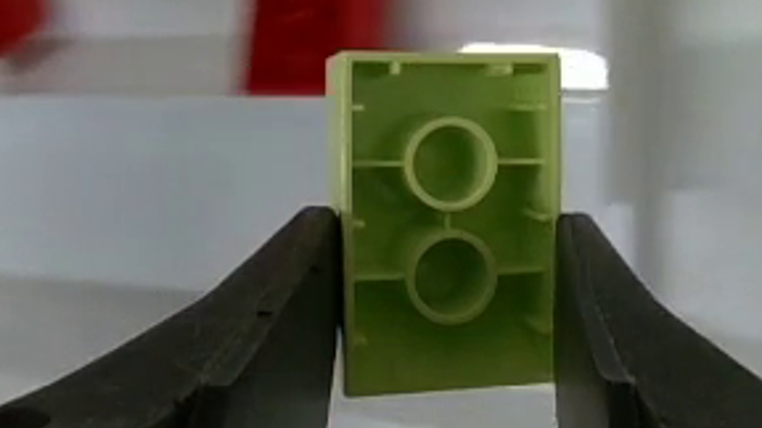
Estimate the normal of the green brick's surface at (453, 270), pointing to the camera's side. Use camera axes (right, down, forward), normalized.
(0.16, 0.12, -0.98)
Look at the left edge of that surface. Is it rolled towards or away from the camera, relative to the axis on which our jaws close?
towards
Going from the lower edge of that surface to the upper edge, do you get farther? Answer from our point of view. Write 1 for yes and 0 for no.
0
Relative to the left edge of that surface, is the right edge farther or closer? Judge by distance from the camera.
farther
